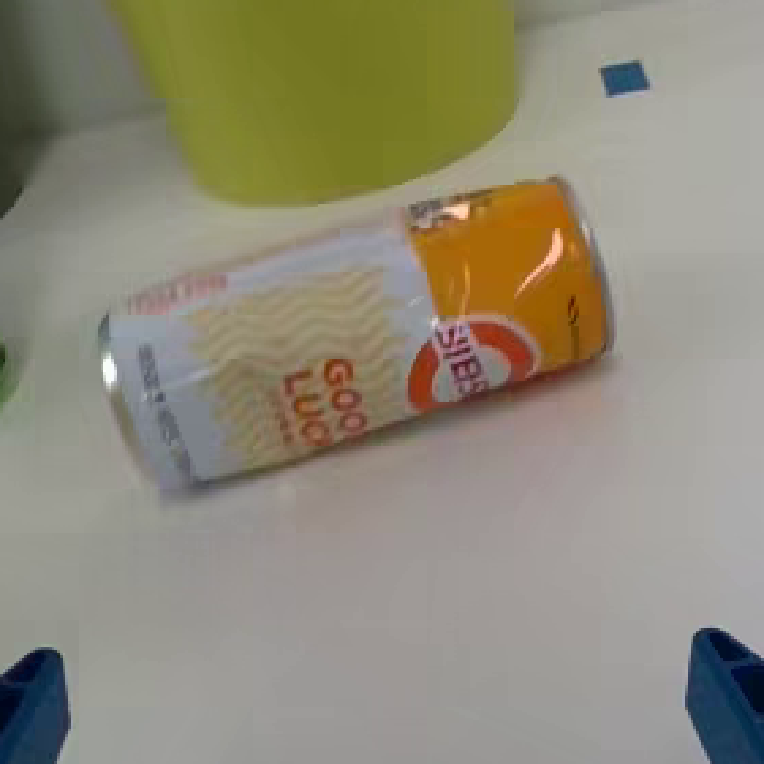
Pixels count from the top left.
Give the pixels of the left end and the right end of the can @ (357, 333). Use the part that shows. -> (115, 414) and (598, 253)
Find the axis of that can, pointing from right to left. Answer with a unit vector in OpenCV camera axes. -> [-0.95, 0.32, -0.05]
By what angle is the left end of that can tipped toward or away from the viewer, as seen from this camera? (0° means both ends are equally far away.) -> 3° toward the viewer
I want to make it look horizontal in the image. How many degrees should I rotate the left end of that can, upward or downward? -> turn it 18° upward
